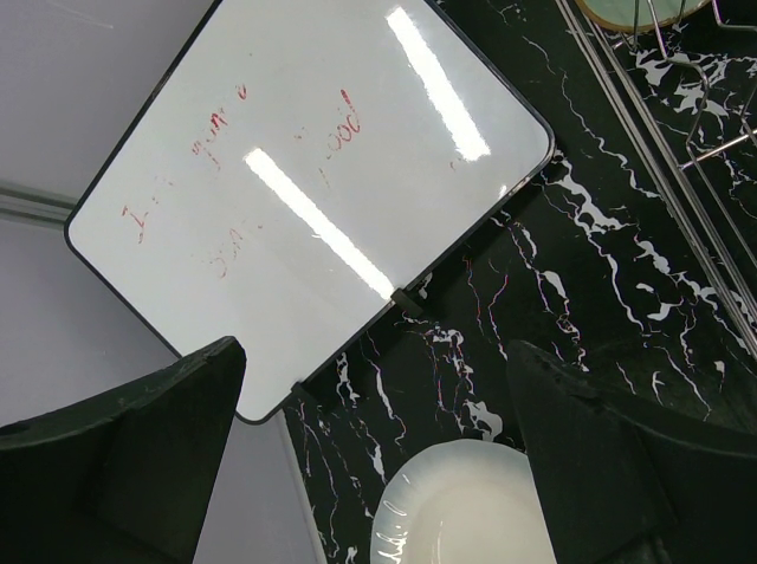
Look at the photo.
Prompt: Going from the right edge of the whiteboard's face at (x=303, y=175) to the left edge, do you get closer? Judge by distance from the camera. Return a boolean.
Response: False

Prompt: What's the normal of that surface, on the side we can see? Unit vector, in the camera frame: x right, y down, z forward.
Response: (-0.20, 0.23, -0.95)

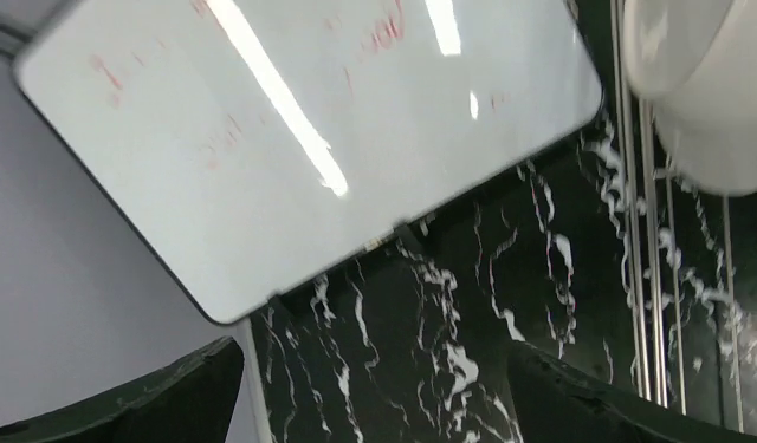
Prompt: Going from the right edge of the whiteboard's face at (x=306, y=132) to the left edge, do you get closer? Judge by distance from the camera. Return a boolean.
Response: False

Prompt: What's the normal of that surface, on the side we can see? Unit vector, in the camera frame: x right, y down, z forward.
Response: (-0.14, 0.29, -0.95)

